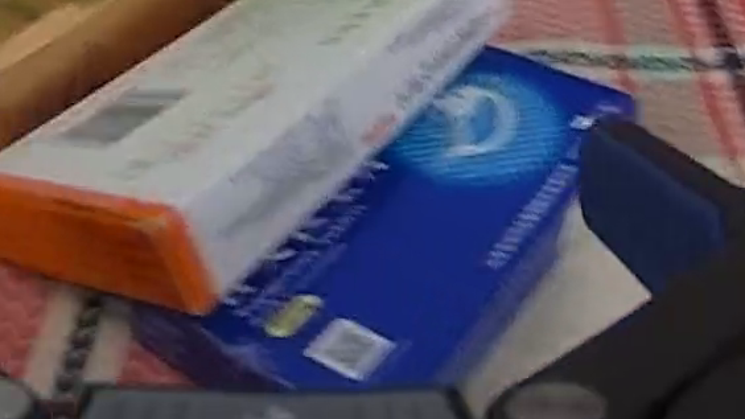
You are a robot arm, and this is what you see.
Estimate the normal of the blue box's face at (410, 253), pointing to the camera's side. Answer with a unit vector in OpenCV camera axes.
[0.07, -0.71, -0.71]
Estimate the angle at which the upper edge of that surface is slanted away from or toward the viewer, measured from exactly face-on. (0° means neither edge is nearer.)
away by 43°
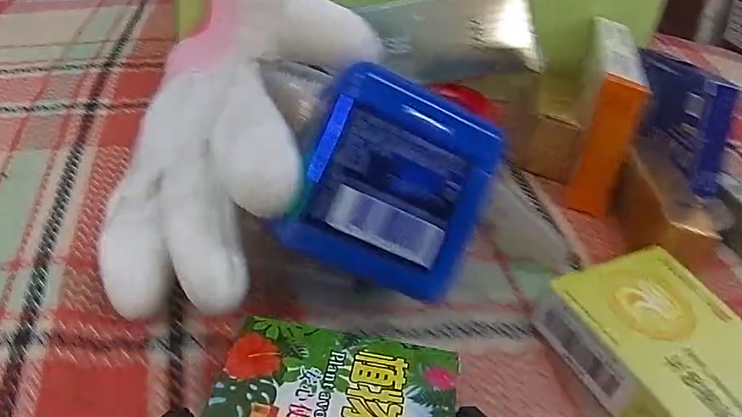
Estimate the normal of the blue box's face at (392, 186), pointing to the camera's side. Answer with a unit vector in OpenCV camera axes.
[0.26, 0.04, -0.96]
